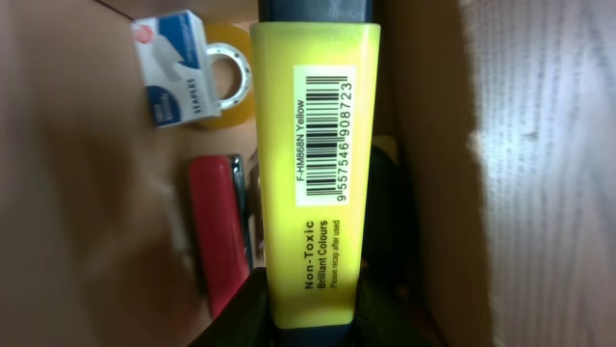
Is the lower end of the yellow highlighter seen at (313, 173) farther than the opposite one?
Yes
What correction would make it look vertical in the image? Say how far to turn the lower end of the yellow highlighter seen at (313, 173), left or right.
Turn it right by 1°
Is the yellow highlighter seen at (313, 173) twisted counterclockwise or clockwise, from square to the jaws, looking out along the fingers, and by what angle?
0°
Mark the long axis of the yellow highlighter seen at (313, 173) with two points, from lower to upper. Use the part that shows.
(310, 345) and (315, 0)
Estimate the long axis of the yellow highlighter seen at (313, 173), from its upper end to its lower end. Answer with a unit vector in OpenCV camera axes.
[-0.01, 0.94, 0.34]
